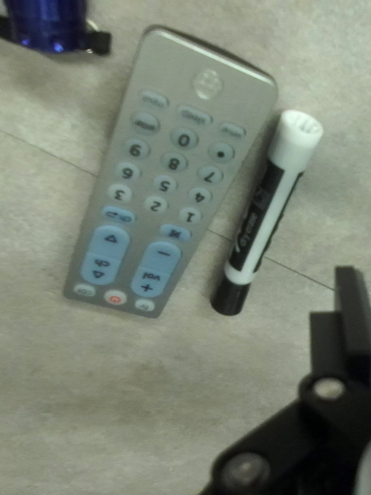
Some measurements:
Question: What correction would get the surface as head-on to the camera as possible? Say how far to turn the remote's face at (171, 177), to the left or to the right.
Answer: Turn it to the right by 11°

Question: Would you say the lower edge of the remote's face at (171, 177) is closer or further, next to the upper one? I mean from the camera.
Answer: Further

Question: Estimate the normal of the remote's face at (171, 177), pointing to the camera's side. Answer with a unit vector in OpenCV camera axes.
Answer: (-0.12, 0.72, -0.68)

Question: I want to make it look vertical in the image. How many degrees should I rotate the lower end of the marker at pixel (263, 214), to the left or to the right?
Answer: Turn it to the right by 23°

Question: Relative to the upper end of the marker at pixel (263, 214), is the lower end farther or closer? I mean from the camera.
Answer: Farther

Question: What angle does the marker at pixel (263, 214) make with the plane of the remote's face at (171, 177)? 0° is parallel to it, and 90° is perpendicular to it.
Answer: 2°

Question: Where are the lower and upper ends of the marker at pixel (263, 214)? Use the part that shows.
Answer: (221, 313) and (306, 113)

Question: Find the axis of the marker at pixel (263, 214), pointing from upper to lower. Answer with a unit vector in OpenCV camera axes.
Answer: (-0.21, 0.68, 0.70)

